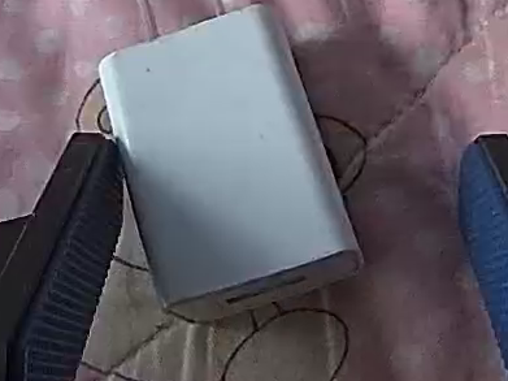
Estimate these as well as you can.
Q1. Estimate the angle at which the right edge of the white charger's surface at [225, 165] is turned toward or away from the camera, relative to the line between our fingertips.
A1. 9 degrees toward

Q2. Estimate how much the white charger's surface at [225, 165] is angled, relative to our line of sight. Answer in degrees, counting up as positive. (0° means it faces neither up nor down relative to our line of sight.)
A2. 16

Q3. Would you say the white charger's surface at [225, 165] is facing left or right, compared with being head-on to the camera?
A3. Left

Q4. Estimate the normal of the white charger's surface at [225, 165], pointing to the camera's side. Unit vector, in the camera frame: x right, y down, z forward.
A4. [-0.19, -0.24, -0.95]

